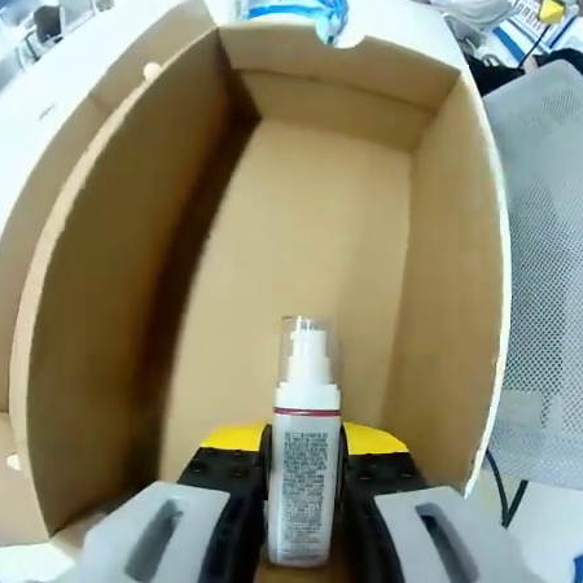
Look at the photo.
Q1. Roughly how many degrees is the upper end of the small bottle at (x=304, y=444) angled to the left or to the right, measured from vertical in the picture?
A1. right by 2 deg

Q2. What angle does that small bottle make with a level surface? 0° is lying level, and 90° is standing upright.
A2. 13 deg

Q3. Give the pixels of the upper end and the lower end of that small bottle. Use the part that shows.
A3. (x=308, y=317) and (x=299, y=566)

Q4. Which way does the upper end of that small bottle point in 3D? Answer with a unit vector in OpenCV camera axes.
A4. [0.05, -0.91, 0.42]

